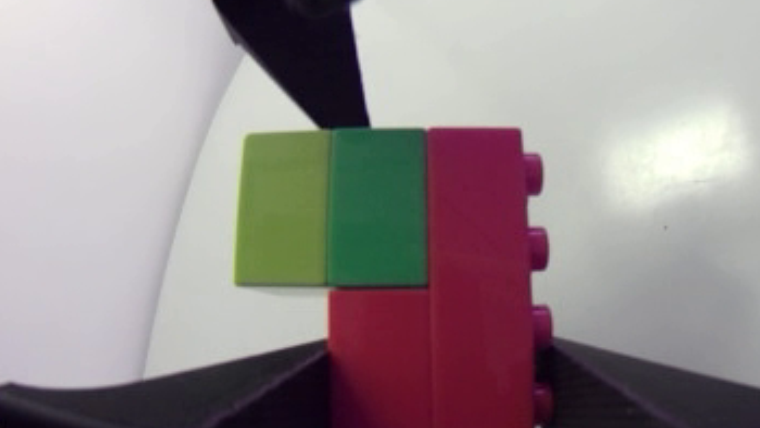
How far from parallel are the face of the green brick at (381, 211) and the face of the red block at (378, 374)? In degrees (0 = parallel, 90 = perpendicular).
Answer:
6°
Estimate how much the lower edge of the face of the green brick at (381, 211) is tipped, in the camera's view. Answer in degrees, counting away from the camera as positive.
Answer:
-12
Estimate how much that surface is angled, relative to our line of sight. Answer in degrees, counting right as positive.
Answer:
-4
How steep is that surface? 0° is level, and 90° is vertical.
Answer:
45°
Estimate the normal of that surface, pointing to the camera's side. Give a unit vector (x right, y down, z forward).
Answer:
[-0.06, -0.21, -0.98]
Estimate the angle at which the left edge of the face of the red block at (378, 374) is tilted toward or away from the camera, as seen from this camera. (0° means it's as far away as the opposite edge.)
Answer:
away by 10°
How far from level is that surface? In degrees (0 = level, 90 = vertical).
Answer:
40°
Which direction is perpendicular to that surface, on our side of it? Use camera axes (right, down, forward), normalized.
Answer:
[-0.16, -0.19, -0.97]
